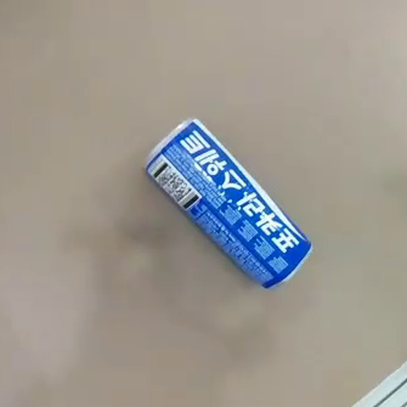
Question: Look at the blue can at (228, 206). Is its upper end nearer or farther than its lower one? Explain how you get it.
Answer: Ends: upper (166, 137); lower (291, 276)
Axis, lower to upper (right, down, forward): x=-0.67, y=-0.73, z=-0.10
Result: Nearer.

